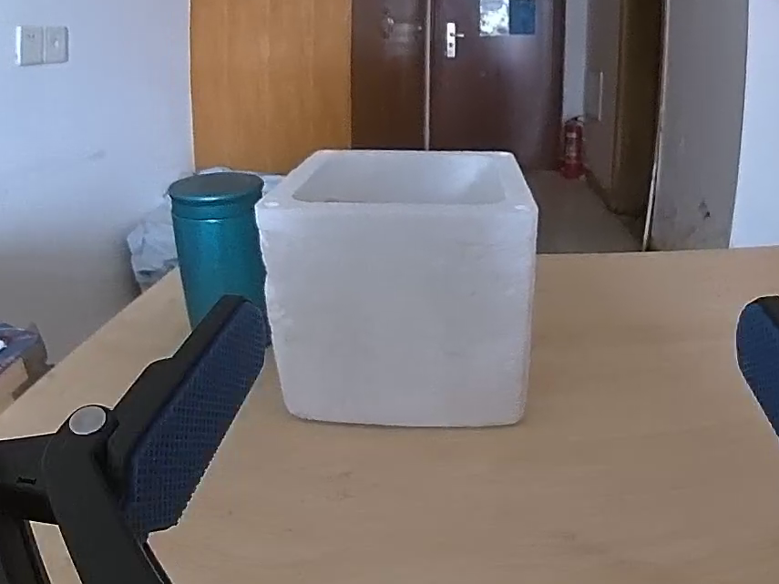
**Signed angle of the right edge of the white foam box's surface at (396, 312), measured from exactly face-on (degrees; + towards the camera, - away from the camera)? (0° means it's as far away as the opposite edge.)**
6

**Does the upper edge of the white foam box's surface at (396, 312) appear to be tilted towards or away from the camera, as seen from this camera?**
Towards

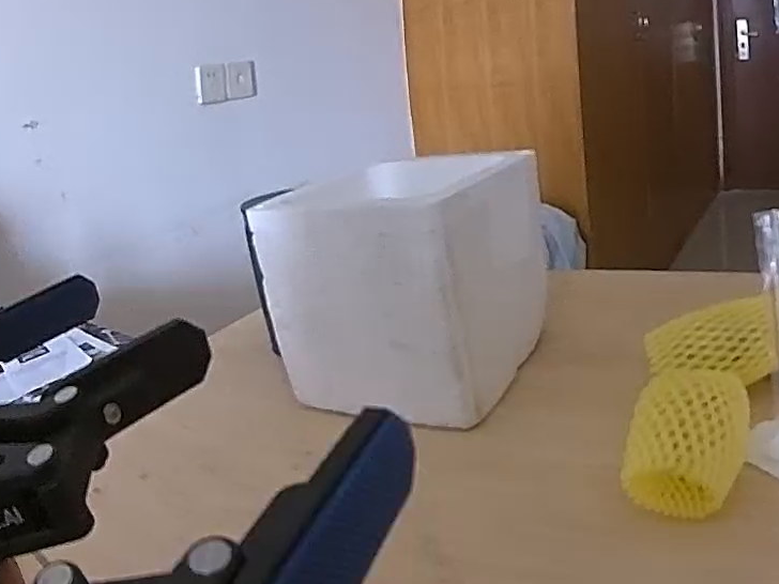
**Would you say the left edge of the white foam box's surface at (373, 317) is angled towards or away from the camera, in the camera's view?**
Away

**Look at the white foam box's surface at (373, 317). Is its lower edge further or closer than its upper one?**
Further

